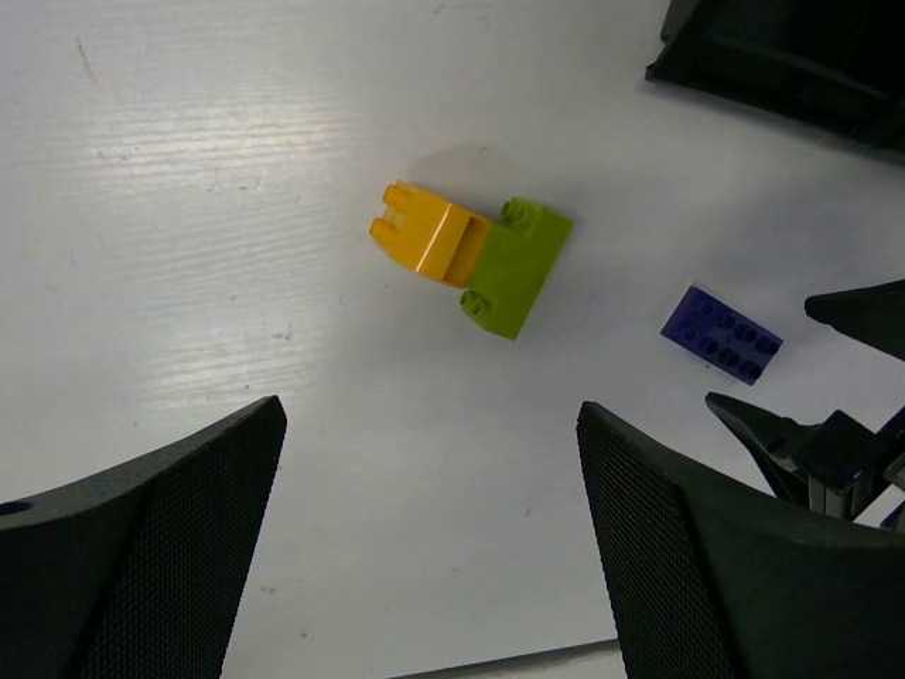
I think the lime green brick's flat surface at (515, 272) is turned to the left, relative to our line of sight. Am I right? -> No
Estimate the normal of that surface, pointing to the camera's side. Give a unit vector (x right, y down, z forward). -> x=0.43, y=0.39, z=-0.81
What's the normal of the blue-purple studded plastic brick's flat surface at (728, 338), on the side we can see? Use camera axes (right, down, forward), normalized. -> x=0.08, y=0.26, z=-0.96
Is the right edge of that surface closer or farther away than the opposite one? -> Farther away
